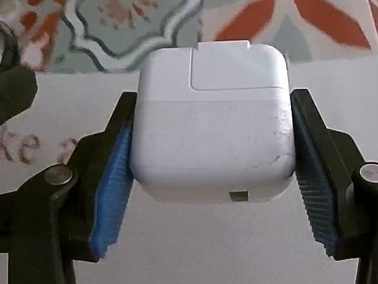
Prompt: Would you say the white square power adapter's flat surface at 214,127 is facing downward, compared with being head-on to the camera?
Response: No

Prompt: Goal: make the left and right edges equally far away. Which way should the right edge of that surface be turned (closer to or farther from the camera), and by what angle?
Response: Turn it 4° farther from the camera

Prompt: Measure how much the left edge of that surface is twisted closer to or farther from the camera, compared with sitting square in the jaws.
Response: 4° farther from the camera

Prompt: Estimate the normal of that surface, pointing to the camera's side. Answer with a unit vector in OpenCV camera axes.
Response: (-0.13, -0.31, -0.94)

